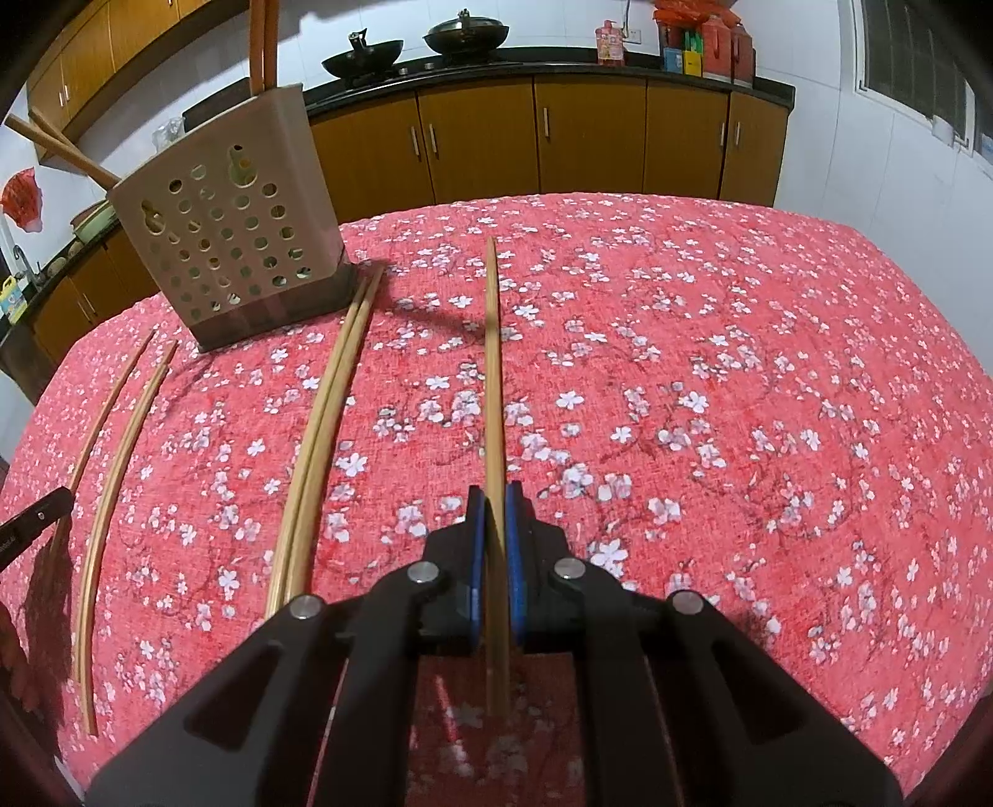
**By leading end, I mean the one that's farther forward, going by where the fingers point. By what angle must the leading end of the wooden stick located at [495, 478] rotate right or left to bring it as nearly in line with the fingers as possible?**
turn it right by 1°

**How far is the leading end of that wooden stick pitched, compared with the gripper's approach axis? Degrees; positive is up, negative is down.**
35

